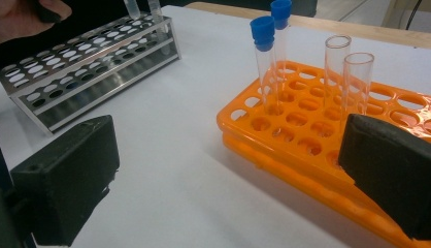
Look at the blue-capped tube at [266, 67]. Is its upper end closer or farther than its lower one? Closer.
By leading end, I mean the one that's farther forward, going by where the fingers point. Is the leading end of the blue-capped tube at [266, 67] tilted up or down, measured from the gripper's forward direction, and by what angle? 61° down.
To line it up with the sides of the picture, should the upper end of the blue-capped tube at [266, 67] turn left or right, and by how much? Turn it 7° right.
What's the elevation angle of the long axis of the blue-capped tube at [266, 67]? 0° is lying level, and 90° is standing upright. 82°.
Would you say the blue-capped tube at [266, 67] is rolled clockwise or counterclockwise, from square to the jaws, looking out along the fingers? Counterclockwise.
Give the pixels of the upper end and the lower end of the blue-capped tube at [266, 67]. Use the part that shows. [260, 17] and [272, 115]
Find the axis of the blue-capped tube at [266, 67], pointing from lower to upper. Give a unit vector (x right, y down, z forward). [-0.26, -0.65, -0.71]
